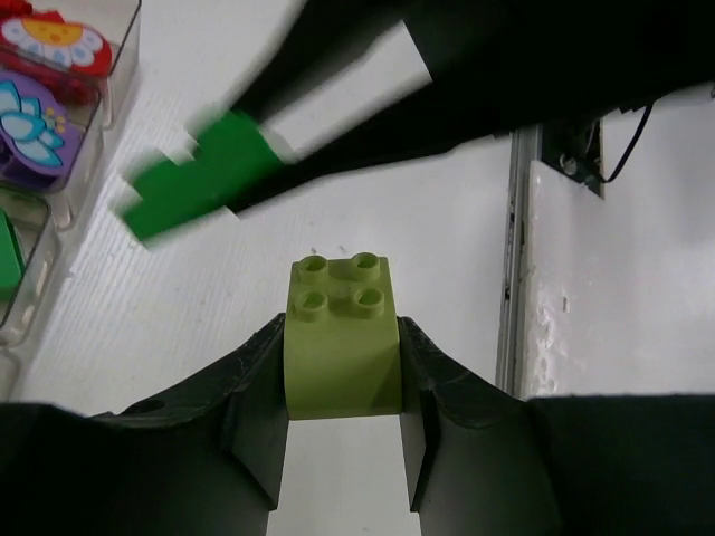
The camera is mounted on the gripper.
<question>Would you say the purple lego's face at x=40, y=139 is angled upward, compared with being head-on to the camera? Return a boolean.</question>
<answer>true</answer>
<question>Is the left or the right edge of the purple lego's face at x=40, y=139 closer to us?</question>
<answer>the left edge</answer>
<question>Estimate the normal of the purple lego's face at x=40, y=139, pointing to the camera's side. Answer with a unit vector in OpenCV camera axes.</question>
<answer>[0.76, -0.20, -0.62]</answer>
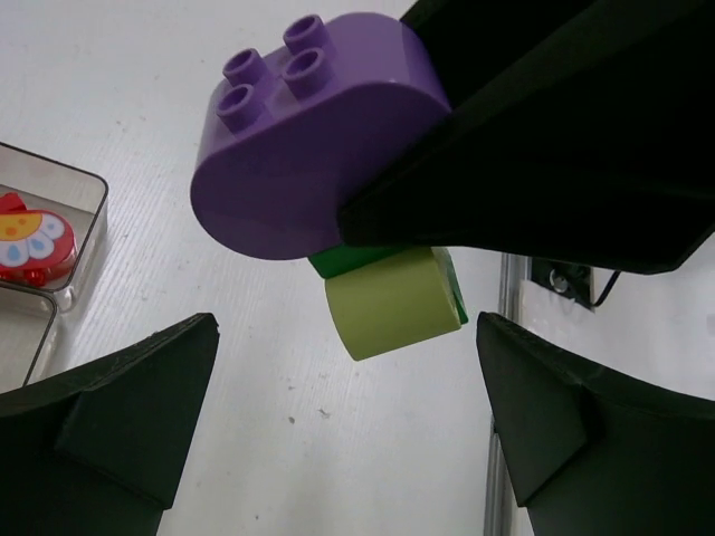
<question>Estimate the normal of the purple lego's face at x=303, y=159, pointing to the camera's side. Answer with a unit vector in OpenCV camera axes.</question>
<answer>[0.06, 0.73, -0.68]</answer>
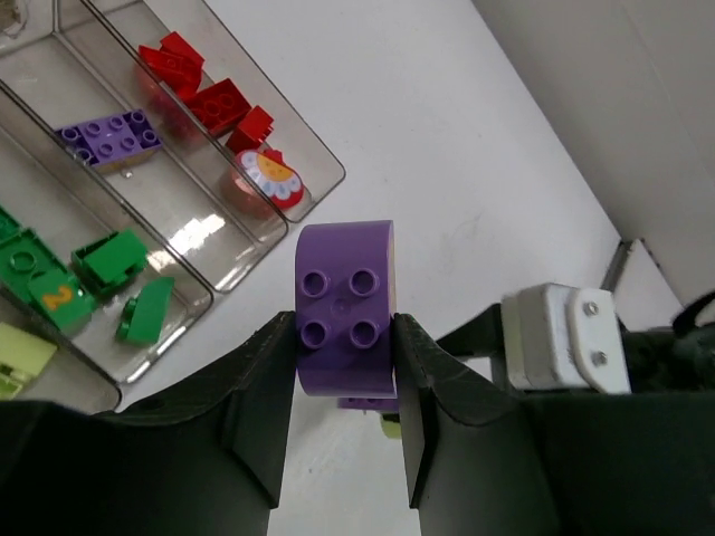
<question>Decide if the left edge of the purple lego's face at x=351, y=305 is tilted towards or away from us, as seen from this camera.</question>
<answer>away from us</answer>
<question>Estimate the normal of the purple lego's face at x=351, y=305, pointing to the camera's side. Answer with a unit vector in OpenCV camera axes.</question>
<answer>[-0.14, -0.10, -0.98]</answer>
